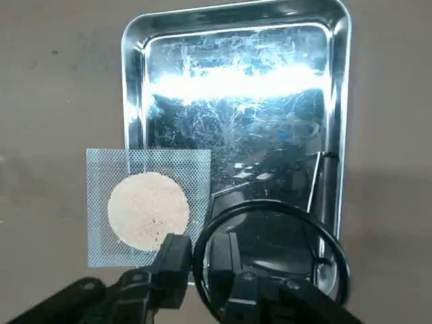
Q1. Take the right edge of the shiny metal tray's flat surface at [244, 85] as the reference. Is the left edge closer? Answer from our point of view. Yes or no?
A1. No.

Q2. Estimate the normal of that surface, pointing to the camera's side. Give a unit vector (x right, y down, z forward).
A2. x=-0.27, y=0.13, z=-0.96

